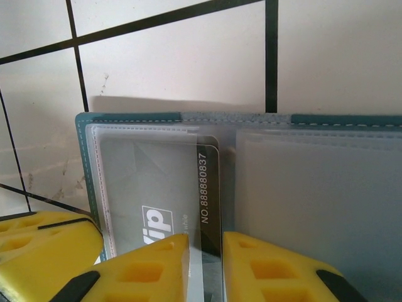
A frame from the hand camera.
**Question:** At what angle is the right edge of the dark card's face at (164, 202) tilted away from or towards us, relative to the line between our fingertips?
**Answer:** Towards us by 28°

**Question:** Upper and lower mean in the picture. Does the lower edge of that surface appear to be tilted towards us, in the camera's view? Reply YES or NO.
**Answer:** NO

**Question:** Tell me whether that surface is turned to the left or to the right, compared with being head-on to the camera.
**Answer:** To the left

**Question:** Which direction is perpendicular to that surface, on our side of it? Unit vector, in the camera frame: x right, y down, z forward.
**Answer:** [-0.47, 0.24, -0.85]

